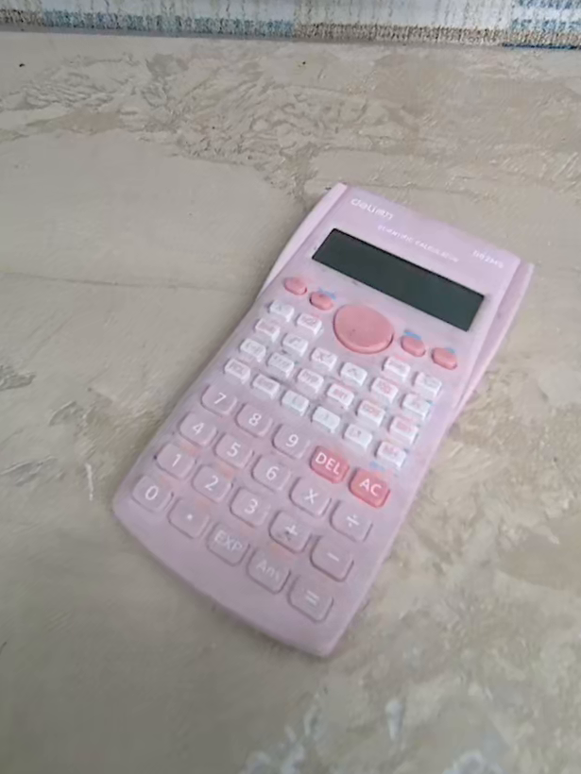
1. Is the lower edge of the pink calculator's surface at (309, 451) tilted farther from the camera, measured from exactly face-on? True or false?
False
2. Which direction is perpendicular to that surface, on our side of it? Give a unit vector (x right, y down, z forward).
x=-0.01, y=-0.56, z=-0.83
